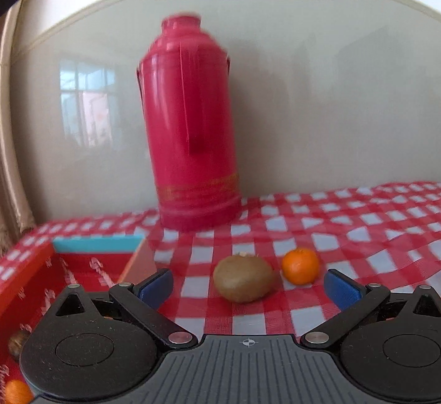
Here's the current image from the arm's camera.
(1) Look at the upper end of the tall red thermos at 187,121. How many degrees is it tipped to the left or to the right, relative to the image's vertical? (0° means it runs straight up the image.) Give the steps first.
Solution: Ends: upper 175,14; lower 207,229
Result: 8° to the left
